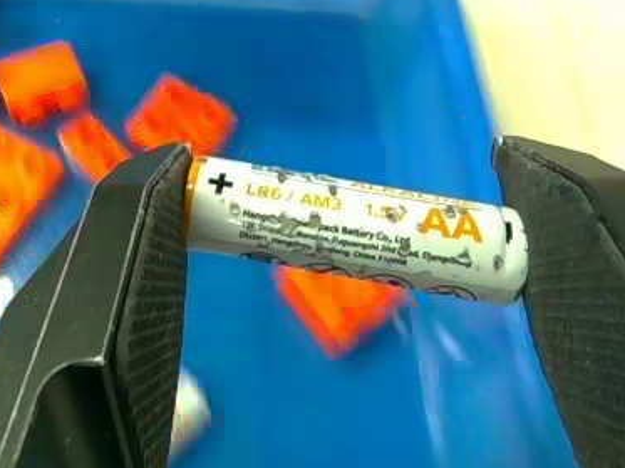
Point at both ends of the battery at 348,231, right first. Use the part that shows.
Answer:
527,266 and 184,198
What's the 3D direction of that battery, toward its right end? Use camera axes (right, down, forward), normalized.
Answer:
x=0.98, y=0.19, z=-0.01
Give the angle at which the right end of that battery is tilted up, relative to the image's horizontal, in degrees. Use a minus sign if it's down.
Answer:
-11
